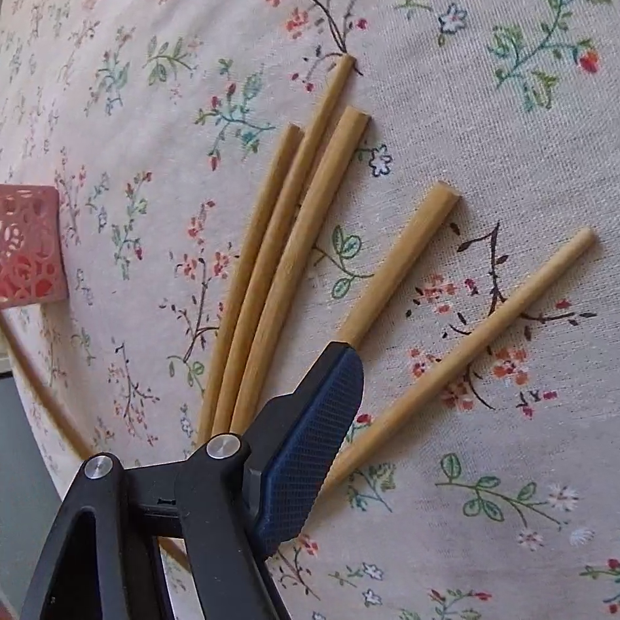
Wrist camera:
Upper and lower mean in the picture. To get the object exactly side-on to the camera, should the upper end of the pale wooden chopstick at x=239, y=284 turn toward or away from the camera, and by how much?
Turn it away from the camera by 30°.
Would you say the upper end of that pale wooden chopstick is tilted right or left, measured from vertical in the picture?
Right.
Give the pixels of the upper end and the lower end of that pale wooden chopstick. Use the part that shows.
x=296, y=125 and x=201, y=447
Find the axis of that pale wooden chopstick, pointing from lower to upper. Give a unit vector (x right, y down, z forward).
(0.33, -0.84, -0.44)
